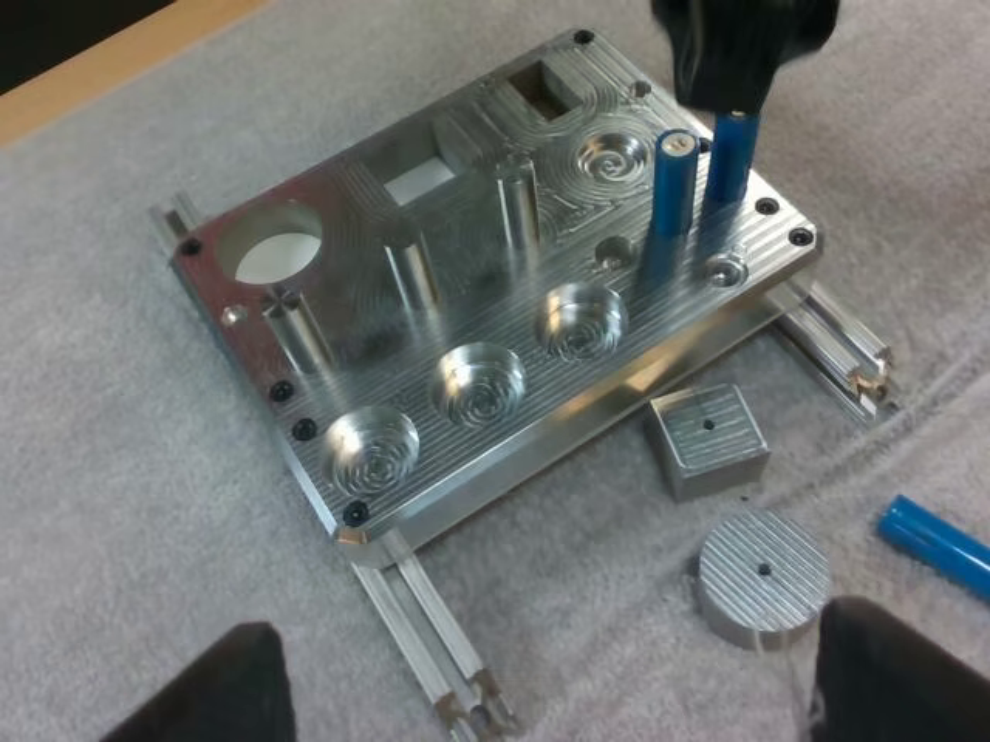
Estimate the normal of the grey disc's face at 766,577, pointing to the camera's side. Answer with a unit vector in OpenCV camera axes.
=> x=-0.13, y=-0.50, z=-0.86
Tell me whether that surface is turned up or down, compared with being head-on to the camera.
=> up
